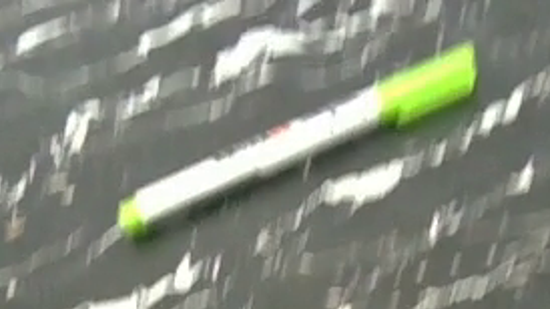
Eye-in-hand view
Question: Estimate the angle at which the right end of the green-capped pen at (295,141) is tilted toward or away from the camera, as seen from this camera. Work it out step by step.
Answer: Ends: right (478,63); left (117,219)
Axis, left to right (right, down, forward): x=0.90, y=-0.39, z=0.19
Result: away by 13 degrees

